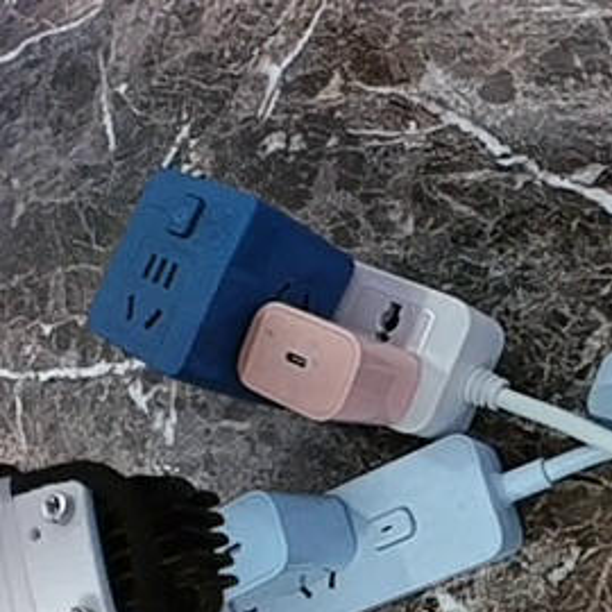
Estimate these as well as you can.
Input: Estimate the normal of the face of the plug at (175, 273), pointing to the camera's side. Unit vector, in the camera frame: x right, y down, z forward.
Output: (-0.58, -0.29, -0.76)
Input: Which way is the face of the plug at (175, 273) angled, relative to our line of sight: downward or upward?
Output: up
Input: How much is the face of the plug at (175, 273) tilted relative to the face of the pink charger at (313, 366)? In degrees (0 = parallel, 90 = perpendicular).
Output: 8 degrees
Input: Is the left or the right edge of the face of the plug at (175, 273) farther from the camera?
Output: left
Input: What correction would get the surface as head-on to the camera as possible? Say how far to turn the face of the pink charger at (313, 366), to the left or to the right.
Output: turn it 32 degrees right
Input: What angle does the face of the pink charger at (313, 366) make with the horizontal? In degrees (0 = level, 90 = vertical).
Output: 6 degrees
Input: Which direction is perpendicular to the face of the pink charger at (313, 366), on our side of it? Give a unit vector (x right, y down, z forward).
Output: (-0.53, -0.18, -0.83)
